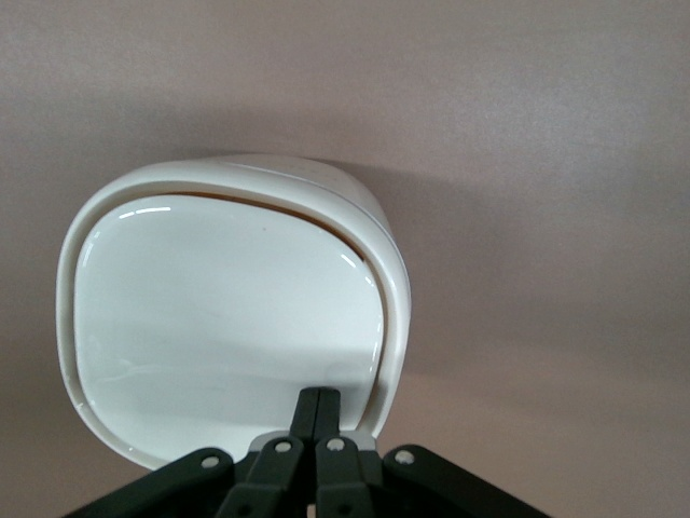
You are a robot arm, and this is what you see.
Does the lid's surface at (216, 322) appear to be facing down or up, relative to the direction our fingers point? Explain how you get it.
Normal (right, down, forward): (-0.07, 0.29, -0.95)
Fingers: (0.02, -0.13, 0.99)
Result: down
